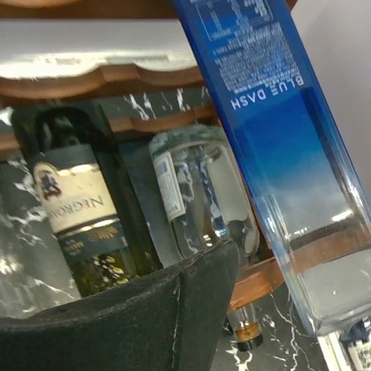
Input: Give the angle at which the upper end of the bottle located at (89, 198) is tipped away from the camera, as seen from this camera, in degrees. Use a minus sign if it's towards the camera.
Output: 9
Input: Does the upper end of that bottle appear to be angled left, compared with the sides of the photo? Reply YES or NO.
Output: YES
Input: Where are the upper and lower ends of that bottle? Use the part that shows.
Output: (51, 104) and (123, 284)
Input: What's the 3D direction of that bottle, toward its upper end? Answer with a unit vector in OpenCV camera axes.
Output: x=-0.32, y=-0.94, z=0.13
